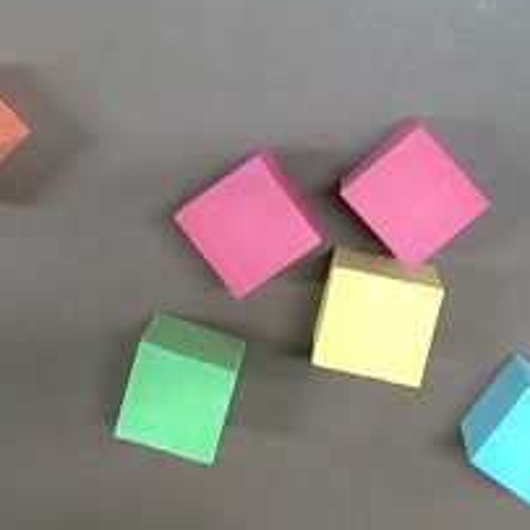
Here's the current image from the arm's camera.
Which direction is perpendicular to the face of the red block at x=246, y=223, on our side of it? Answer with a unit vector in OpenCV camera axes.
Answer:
(-0.11, 0.20, -0.97)
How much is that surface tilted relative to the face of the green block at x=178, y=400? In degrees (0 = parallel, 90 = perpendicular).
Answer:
2 degrees
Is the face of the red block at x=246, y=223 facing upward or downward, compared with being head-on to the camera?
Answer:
downward
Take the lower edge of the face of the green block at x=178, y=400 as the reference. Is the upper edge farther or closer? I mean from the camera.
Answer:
closer
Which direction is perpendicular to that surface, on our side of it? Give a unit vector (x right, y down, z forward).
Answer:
(-0.07, 0.21, -0.98)
